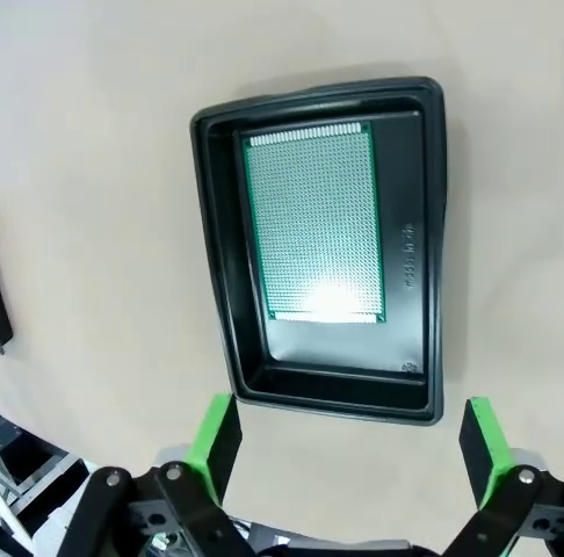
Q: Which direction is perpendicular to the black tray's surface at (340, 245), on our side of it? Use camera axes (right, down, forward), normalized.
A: x=-0.41, y=0.32, z=-0.86
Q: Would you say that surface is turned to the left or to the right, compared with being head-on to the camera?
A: to the left
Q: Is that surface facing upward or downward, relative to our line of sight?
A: downward
